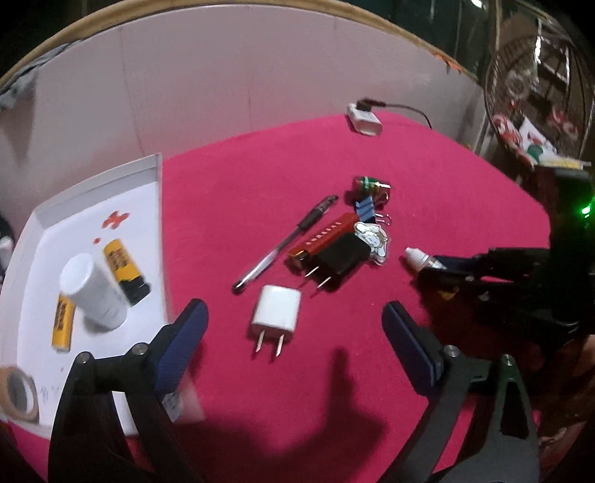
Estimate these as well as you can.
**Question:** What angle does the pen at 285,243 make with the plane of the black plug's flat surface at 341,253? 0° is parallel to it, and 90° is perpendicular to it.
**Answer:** 2°

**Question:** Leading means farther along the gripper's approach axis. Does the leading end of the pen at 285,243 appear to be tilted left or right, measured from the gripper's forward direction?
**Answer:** right

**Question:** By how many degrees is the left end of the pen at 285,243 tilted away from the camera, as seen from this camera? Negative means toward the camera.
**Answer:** -33

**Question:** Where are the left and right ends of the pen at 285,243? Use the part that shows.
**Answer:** 233,292 and 336,195

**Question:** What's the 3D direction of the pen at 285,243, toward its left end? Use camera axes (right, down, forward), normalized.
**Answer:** x=-0.61, y=0.59, z=-0.53

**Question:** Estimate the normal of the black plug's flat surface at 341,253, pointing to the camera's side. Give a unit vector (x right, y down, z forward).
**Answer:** x=0.09, y=-0.64, z=-0.76

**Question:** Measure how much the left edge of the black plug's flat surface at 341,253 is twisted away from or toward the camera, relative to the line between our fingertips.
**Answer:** 4° toward

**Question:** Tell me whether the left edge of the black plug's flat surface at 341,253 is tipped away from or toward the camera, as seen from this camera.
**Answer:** toward

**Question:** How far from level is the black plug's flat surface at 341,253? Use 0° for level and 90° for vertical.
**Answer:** 3°

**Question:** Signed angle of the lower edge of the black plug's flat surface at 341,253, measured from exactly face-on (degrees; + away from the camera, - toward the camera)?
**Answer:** -38

